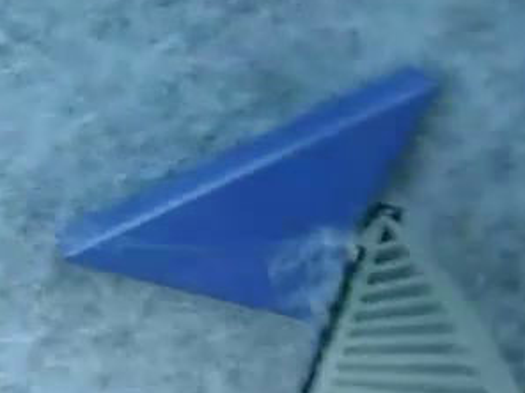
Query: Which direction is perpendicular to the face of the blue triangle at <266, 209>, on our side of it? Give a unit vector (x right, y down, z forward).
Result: (0.29, 0.47, -0.83)
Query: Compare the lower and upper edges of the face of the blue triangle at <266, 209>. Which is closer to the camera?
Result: Upper.
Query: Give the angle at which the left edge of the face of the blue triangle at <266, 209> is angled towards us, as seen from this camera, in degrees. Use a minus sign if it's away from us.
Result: 20
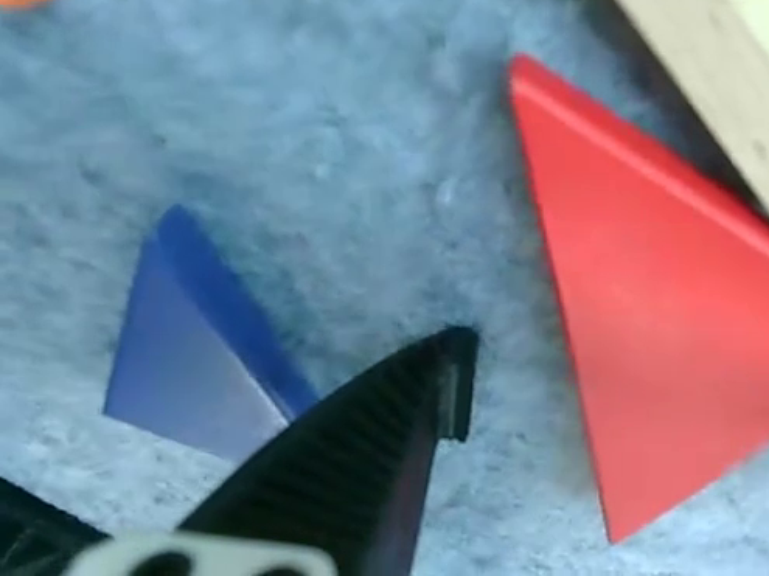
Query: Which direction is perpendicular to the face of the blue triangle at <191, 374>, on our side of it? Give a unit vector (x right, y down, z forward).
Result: (-0.21, 0.64, -0.74)
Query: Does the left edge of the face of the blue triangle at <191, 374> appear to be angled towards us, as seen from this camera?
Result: No.
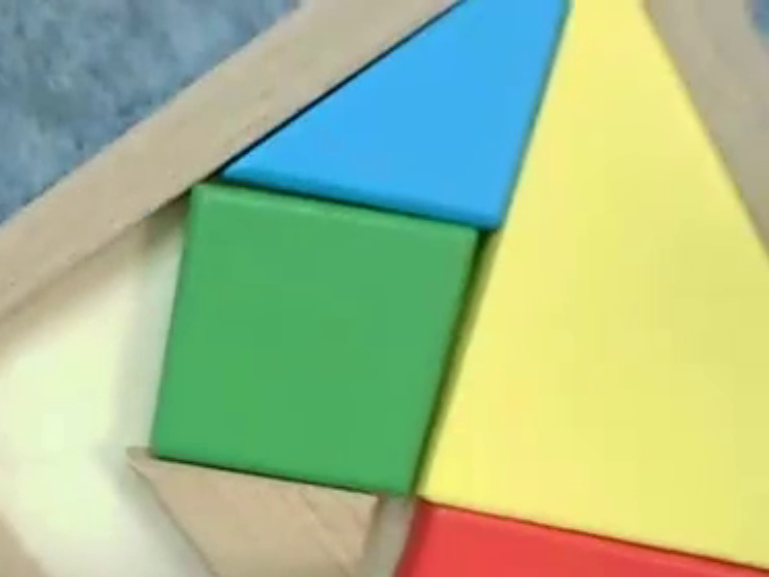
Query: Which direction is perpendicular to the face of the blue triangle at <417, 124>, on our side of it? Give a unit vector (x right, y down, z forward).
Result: (0.18, 0.07, -0.98)
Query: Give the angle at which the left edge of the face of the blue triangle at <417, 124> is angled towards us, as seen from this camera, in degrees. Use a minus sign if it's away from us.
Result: 12
